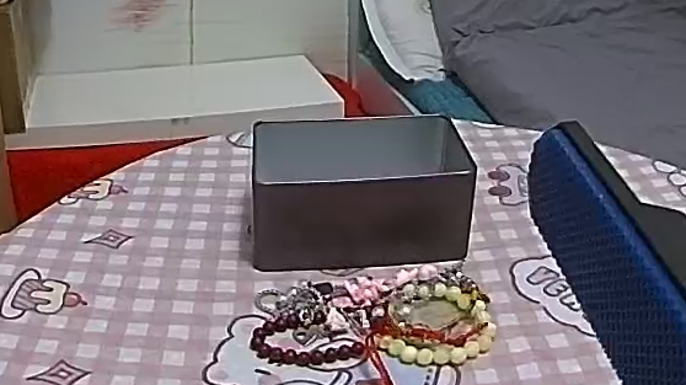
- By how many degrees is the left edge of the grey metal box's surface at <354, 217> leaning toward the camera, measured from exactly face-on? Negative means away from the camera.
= 8
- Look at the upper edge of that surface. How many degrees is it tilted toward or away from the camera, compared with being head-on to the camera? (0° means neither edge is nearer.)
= toward the camera by 30 deg
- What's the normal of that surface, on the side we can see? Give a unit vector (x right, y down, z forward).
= x=0.11, y=0.46, z=-0.88
